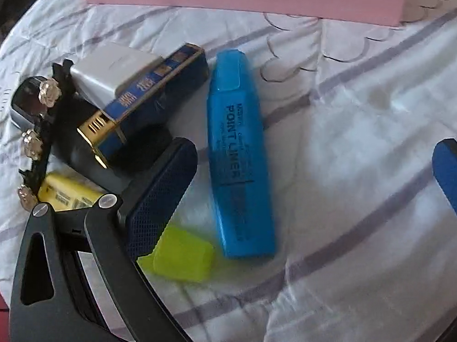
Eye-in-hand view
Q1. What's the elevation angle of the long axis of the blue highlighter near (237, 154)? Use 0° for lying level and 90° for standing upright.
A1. 2 degrees.

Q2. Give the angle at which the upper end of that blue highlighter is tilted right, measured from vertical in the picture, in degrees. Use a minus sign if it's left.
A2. -6

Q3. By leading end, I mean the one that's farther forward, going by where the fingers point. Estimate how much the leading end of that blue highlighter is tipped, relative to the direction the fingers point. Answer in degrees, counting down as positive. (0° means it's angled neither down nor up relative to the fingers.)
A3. -36

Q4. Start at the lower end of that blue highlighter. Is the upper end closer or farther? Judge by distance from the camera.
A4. Farther.

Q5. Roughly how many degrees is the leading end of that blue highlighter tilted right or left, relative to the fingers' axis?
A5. 15 degrees left.

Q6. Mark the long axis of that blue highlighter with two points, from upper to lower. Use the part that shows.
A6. (229, 50) and (252, 257)

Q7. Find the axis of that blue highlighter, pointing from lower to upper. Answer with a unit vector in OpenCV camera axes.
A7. x=-0.07, y=-0.94, z=0.32

